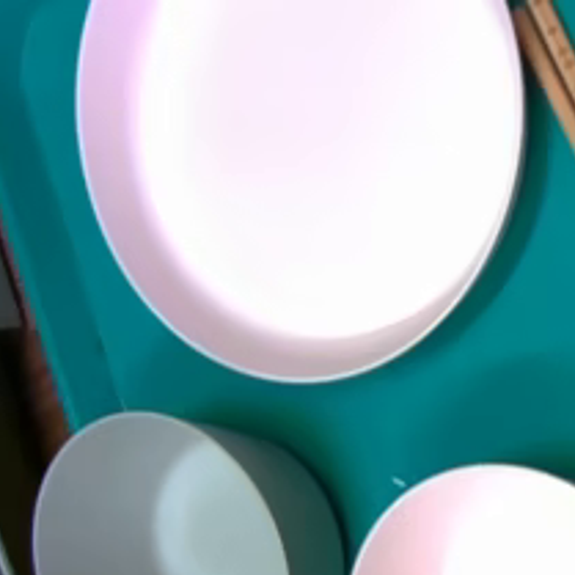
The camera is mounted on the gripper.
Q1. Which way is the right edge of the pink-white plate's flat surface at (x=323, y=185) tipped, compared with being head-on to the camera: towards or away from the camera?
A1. Towards the camera.

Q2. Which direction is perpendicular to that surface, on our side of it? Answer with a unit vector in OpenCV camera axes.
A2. [-0.65, -0.04, -0.76]

